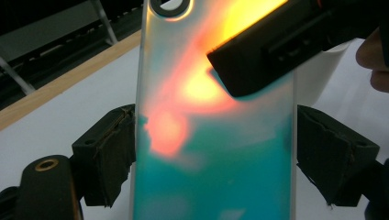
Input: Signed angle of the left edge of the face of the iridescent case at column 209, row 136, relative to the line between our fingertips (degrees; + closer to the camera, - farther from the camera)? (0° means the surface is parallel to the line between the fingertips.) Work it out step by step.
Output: Normal (right, down, forward): (0.01, -0.04, -1.00)
Line between the fingertips: (1.00, 0.00, 0.00)
Result: 1
